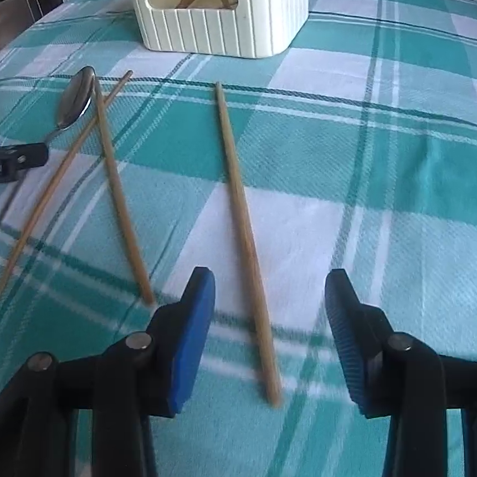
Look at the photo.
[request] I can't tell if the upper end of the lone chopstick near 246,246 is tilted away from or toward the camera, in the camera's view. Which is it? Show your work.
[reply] Ends: upper 219,83; lower 278,406
Axis, lower to upper (right, down, forward): x=-0.14, y=-0.84, z=0.52
Result: away from the camera
